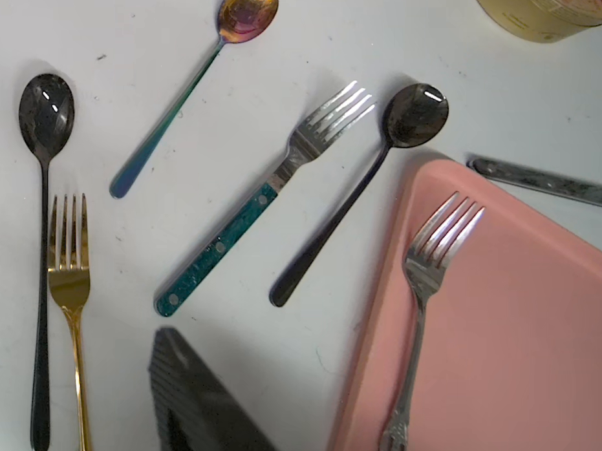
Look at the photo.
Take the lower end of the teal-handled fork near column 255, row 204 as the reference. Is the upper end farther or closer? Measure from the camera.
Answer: Farther.
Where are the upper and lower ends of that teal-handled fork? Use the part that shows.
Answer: column 359, row 83 and column 159, row 314
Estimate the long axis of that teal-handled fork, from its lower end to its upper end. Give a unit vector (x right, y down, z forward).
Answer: [0.50, -0.65, 0.57]
